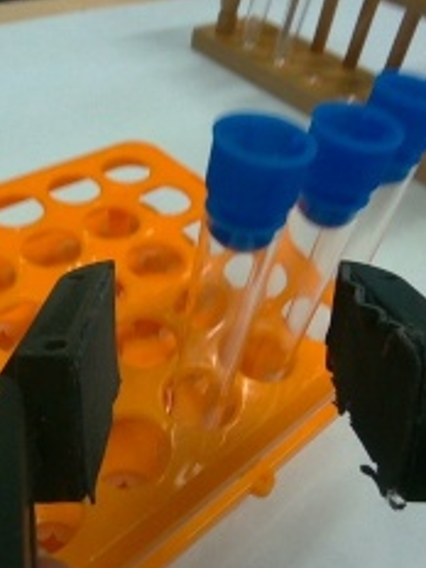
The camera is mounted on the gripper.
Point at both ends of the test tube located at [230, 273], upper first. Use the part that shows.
[266, 115] and [195, 426]
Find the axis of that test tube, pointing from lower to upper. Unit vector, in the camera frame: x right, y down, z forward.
x=0.12, y=-0.65, z=-0.75
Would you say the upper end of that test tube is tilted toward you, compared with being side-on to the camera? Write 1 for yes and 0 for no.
1
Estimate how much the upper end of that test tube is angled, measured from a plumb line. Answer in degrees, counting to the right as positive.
0
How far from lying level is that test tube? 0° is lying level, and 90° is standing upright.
86°
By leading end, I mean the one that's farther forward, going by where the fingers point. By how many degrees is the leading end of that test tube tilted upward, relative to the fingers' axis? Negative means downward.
-57
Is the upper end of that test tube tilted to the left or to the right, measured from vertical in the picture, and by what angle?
13° to the right
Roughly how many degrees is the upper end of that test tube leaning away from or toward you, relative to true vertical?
4° toward me
